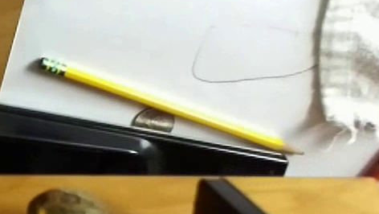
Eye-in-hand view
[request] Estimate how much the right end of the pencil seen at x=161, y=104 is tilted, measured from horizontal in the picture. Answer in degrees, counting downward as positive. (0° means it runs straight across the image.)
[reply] 19
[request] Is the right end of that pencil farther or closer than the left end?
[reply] farther
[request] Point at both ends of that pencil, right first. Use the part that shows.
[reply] x=302, y=152 and x=39, y=62
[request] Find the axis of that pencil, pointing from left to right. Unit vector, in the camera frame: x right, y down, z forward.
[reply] [0.82, 0.31, 0.48]
